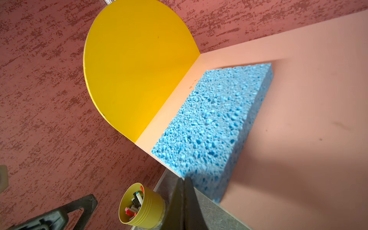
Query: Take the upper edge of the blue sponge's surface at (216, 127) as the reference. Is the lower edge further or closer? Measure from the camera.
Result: Closer
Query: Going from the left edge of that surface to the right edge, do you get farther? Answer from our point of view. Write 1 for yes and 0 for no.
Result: 0
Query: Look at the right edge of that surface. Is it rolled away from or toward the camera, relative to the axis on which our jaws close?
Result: Toward the camera
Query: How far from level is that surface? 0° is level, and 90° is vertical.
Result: 4°
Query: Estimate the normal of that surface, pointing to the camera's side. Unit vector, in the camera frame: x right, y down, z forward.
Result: (-0.52, -0.57, -0.63)
